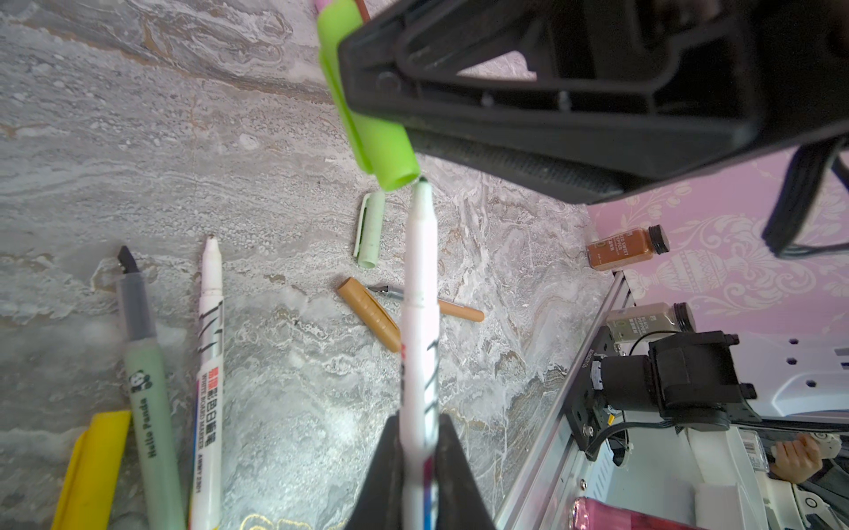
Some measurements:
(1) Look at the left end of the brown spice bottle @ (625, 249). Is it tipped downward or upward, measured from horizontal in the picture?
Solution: downward
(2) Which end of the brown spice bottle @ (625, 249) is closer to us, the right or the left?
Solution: the right end
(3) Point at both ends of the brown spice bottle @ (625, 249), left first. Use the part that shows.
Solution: (589, 260) and (666, 236)
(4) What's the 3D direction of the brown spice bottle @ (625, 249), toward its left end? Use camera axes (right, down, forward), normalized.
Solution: x=-0.63, y=0.29, z=0.72
